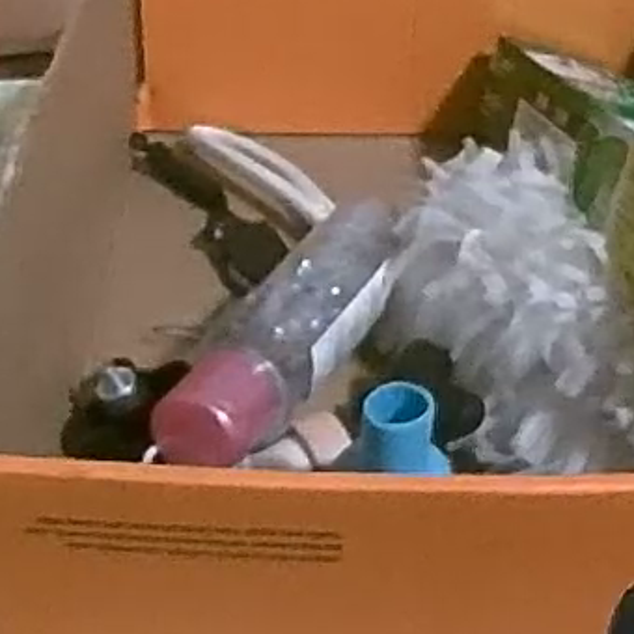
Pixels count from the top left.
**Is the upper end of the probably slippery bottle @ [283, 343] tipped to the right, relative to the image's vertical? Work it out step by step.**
Ends: upper [391, 204]; lower [172, 480]
Result: yes

